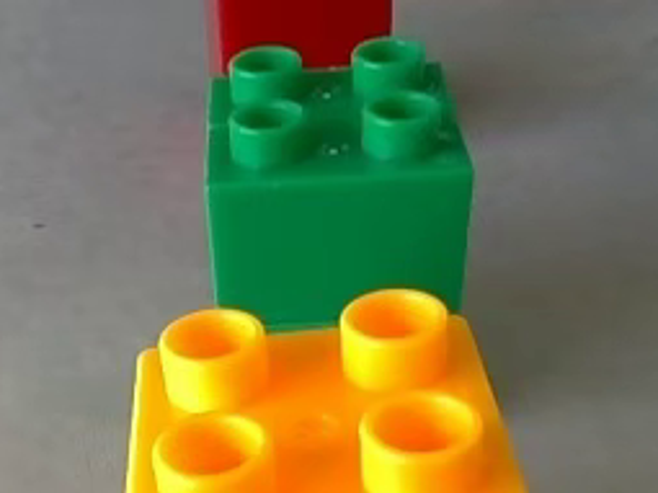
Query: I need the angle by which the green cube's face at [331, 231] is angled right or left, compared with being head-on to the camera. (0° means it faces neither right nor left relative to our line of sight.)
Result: right by 7 degrees
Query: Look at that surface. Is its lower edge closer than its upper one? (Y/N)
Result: N
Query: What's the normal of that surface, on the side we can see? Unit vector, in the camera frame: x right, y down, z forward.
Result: [0.11, 0.50, -0.86]
